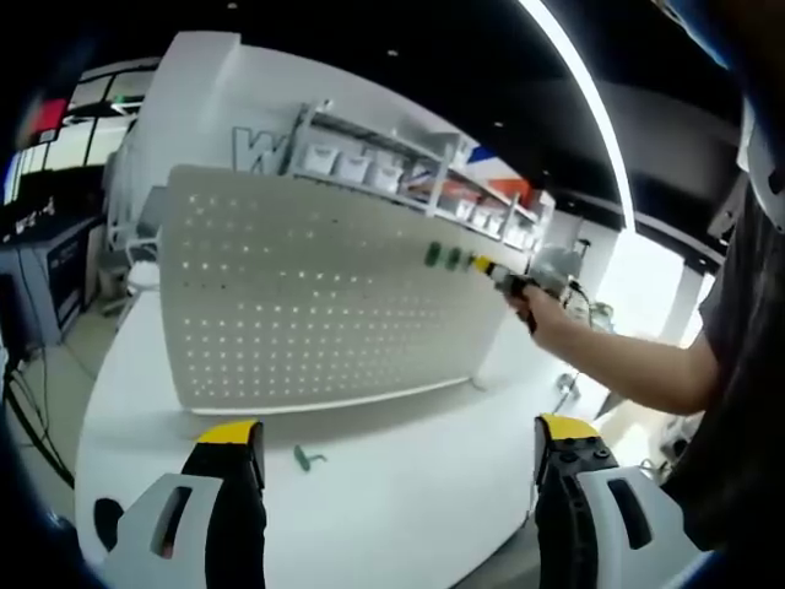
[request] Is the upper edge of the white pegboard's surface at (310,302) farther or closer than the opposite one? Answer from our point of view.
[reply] Closer.
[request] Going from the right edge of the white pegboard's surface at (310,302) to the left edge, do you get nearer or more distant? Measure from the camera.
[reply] Nearer.
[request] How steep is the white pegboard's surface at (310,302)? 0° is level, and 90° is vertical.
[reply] 90°.
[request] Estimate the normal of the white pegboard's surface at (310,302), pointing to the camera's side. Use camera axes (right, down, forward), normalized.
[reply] [0.50, 0.42, -0.76]
